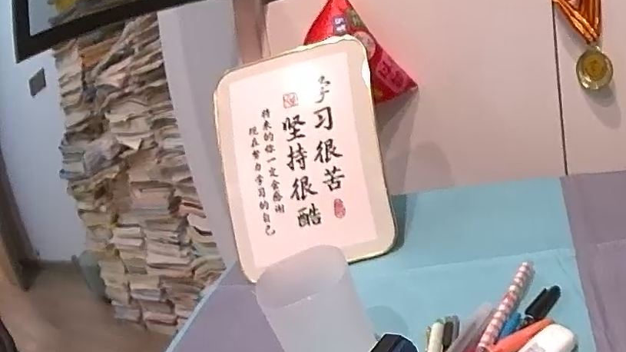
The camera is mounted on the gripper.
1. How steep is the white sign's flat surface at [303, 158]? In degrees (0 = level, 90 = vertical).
65°
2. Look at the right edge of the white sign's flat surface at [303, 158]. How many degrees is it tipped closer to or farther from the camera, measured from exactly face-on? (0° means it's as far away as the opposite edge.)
17° closer to the camera
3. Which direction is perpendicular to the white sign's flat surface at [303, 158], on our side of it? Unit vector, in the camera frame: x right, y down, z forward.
x=-0.27, y=-0.08, z=-0.96
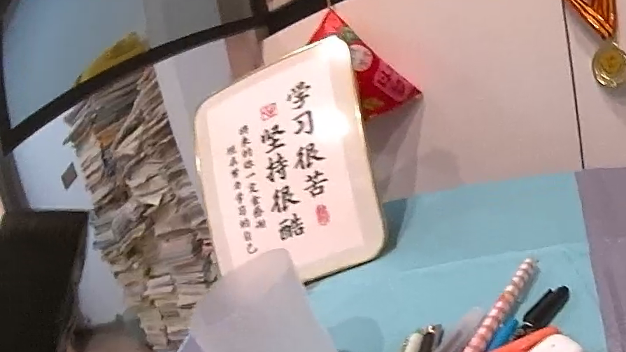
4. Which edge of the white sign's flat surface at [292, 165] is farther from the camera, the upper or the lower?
The upper edge
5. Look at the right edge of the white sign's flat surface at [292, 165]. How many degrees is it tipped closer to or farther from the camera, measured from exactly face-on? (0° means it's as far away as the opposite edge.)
24° closer to the camera
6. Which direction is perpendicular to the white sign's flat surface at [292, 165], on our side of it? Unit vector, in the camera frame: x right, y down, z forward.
x=-0.36, y=-0.13, z=-0.92
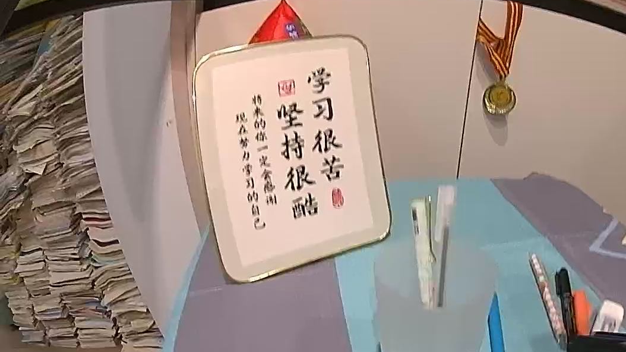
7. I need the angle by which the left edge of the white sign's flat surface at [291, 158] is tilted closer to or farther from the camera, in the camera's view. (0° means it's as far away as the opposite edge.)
8° closer to the camera
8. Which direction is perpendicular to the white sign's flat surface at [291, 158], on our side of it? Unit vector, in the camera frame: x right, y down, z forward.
x=0.19, y=-0.09, z=-0.98
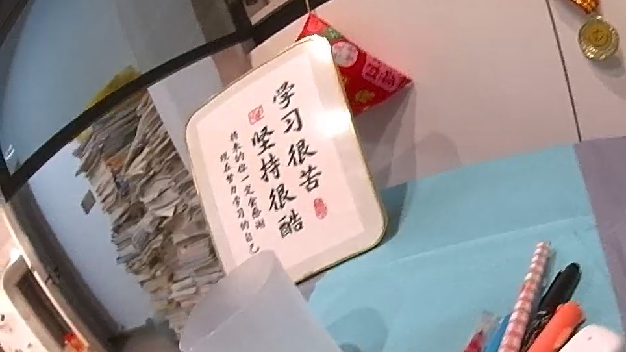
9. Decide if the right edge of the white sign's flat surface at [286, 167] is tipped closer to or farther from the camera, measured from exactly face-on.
Closer to the camera
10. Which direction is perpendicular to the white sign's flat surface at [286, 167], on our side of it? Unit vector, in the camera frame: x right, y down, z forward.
x=-0.40, y=-0.08, z=-0.91
